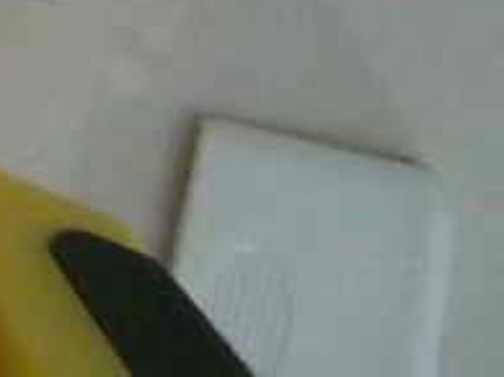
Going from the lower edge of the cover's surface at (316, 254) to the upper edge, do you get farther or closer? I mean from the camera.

closer

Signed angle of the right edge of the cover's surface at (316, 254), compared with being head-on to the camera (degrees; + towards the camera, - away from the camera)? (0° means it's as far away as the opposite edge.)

-28

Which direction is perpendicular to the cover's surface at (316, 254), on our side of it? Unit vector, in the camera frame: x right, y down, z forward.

(0.42, 0.22, -0.88)

